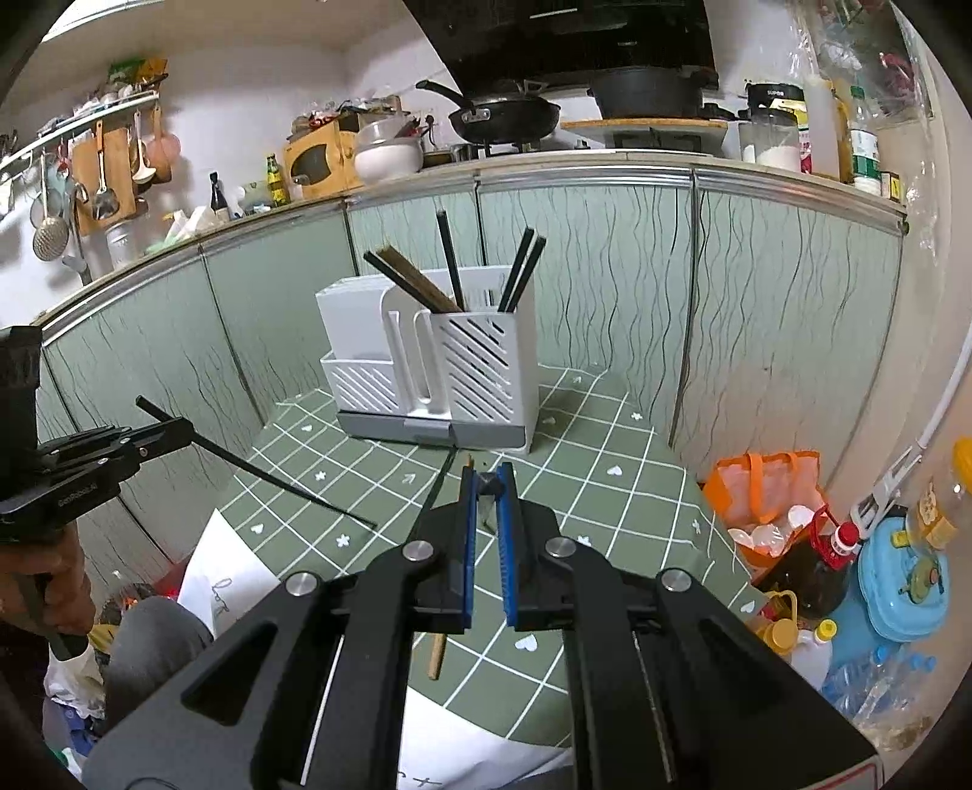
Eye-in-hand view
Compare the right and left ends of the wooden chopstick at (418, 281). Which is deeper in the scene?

right

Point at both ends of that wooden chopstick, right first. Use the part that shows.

(454, 316) and (381, 246)

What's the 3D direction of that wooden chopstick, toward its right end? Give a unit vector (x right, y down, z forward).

(0.53, 0.44, 0.72)

